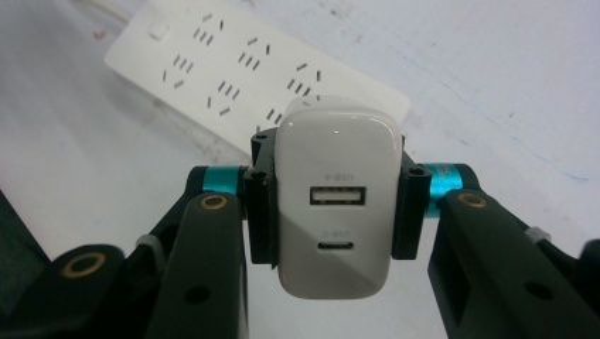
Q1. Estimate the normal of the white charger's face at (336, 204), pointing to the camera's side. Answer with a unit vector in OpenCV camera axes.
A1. [-0.03, 0.27, -0.96]

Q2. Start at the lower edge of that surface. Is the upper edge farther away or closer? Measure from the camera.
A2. closer

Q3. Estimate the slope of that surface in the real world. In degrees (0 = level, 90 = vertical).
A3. 28°

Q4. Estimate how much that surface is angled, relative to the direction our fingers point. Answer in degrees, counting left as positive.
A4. 2

